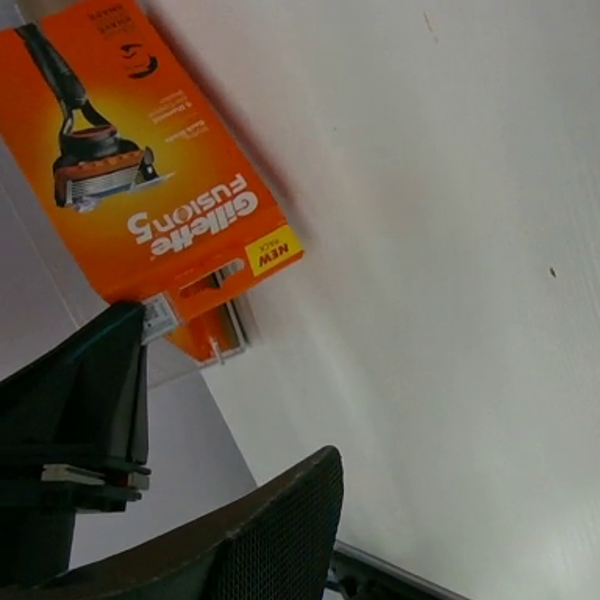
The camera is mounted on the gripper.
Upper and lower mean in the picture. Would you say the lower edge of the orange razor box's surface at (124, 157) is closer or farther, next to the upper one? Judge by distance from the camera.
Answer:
closer
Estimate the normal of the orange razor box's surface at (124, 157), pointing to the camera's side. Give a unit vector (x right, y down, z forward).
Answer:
(-0.24, -0.39, -0.89)
